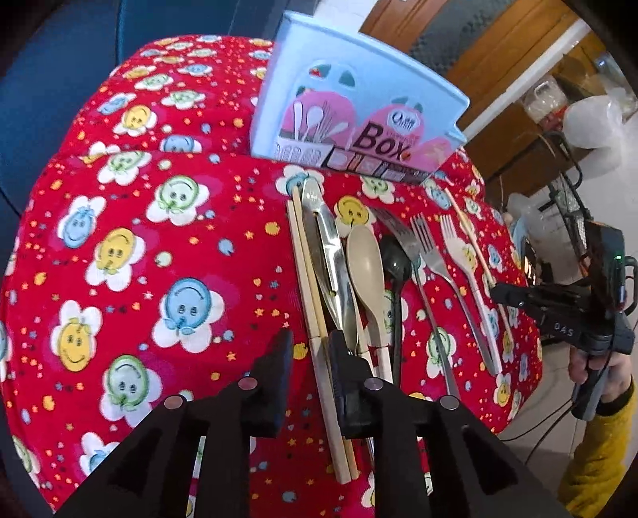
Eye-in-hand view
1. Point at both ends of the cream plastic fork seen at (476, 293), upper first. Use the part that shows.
(440, 217) and (500, 373)
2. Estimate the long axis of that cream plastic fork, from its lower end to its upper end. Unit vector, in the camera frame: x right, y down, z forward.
[-0.32, -0.89, 0.33]
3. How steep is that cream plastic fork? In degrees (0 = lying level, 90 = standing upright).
2°
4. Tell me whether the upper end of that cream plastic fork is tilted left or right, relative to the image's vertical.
left
